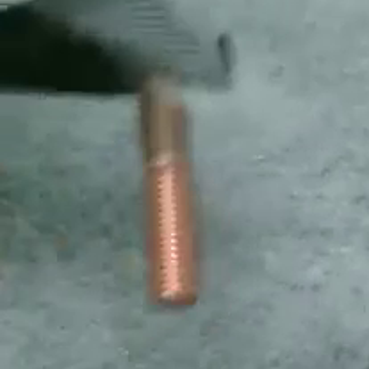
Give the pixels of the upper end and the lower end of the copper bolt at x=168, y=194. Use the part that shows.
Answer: x=158, y=79 and x=179, y=306
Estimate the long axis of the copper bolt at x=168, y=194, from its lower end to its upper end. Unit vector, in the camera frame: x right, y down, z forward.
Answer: (-0.06, -0.86, 0.50)
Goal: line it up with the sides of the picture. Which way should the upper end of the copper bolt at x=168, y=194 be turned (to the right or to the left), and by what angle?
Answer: Turn it right by 5 degrees
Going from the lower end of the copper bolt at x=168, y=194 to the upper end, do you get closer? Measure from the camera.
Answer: No
